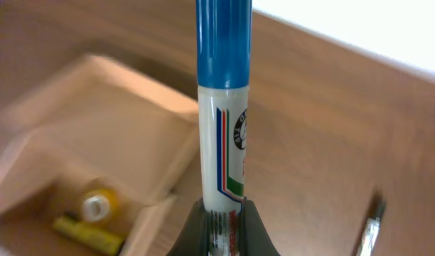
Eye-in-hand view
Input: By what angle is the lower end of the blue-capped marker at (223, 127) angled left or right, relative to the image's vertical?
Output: 0 degrees
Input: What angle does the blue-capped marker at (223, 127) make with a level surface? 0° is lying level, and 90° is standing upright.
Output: 25 degrees
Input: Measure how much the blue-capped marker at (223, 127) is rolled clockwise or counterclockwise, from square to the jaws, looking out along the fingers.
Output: 0 degrees
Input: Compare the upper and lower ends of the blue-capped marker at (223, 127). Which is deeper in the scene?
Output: The lower end
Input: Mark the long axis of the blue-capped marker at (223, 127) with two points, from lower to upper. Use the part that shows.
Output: (223, 255) and (224, 0)
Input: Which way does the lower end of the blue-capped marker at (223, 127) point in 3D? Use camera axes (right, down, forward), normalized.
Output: x=0.00, y=0.96, z=0.29
